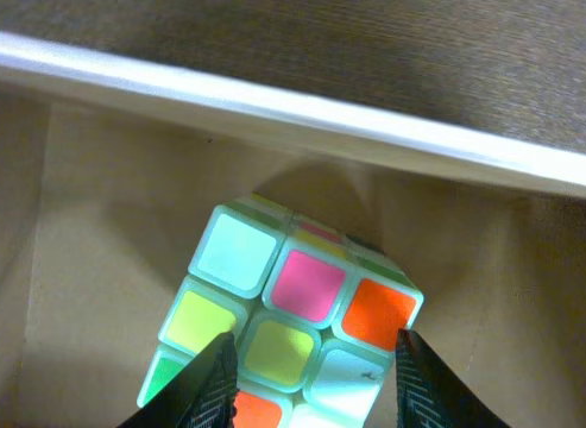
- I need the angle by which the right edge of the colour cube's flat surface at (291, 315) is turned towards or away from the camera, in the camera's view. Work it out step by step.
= Normal (right, down, forward): (0.01, 0.08, -1.00)
Result: 1° away
